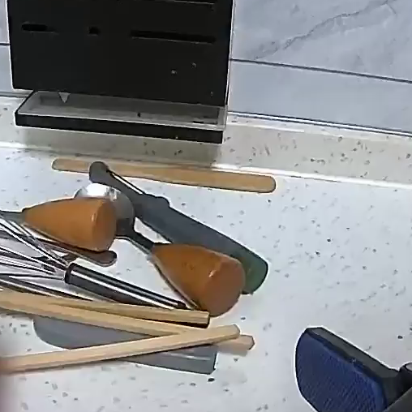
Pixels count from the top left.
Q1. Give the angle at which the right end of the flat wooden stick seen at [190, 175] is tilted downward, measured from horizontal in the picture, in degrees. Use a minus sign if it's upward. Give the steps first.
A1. Ends: right [276, 185]; left [103, 166]
Result: 6

